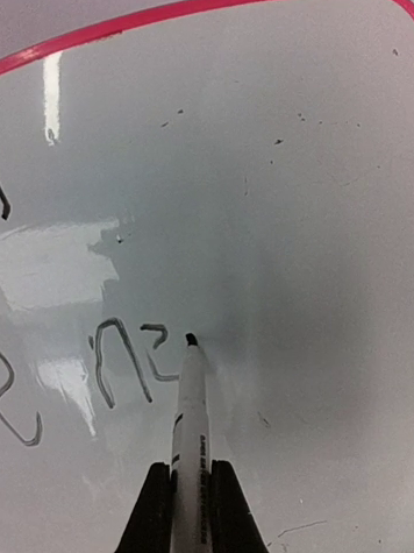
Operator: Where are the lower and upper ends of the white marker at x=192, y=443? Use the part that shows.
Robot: x=191, y=552 and x=193, y=334
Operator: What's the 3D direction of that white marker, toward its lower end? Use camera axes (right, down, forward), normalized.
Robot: x=0.03, y=0.37, z=-0.93
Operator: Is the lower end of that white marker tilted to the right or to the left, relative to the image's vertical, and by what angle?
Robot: Left by 1°
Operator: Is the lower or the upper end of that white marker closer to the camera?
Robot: Lower
